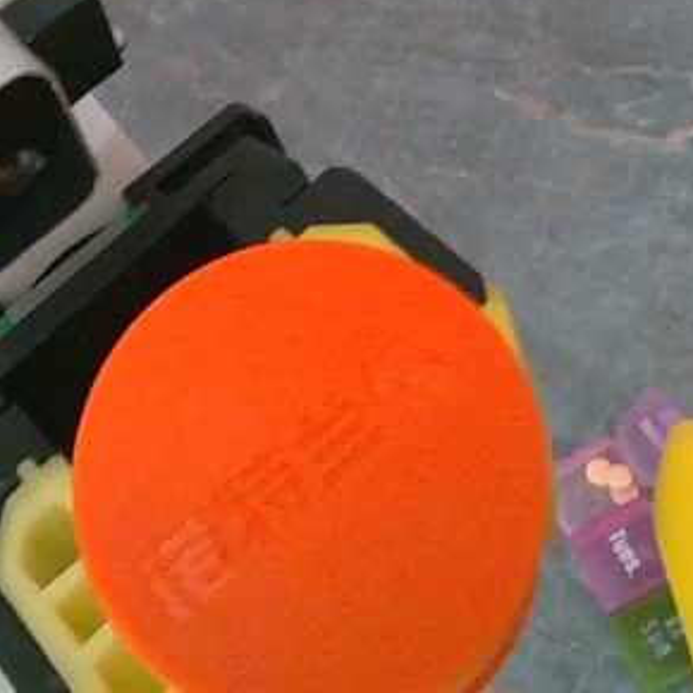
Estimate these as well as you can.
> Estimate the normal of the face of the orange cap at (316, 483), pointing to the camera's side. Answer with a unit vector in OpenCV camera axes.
(0.01, -0.32, -0.95)
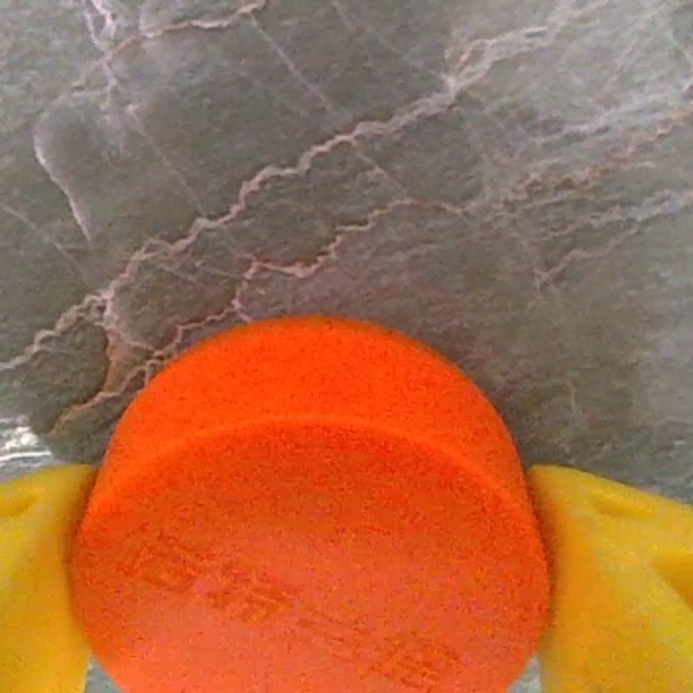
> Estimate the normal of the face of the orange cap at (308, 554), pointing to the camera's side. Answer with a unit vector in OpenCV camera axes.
(0.00, 0.52, -0.85)
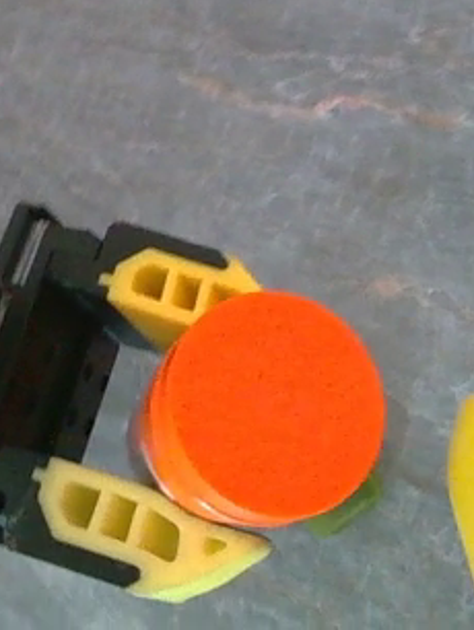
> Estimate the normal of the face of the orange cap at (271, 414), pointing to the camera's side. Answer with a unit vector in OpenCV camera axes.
(0.26, -0.22, -0.94)
